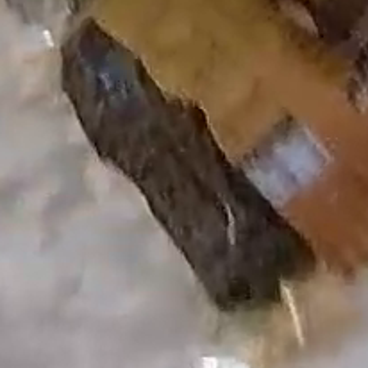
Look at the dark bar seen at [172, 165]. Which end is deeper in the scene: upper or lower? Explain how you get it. Ends: upper [69, 29]; lower [280, 297]
Axis, lower to upper (right, down, forward): (-0.58, -0.78, 0.21)
Result: upper
